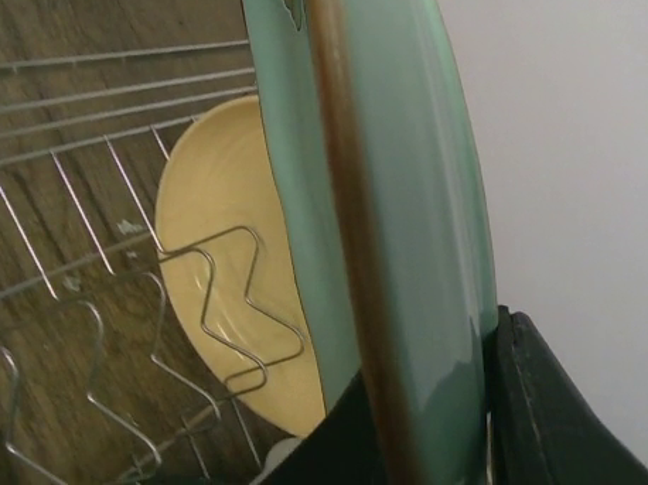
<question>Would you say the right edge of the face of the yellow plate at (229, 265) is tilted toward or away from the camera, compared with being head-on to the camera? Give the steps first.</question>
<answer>Normal (right, down, forward): (-0.43, 0.33, -0.84)
Result: toward</answer>
